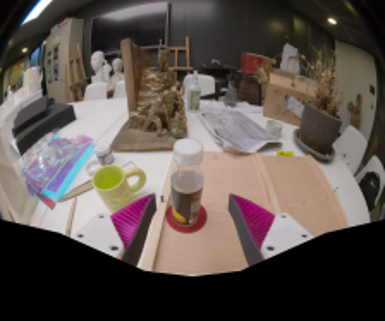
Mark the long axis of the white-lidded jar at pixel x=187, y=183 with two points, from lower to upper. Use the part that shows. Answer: x=184, y=225 and x=190, y=139
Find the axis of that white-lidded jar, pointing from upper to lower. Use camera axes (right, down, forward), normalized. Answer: (-0.07, 0.83, 0.55)
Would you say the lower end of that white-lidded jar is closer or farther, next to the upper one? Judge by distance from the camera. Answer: Farther.
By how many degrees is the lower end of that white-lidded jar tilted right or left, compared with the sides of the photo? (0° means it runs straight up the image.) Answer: 4° left.
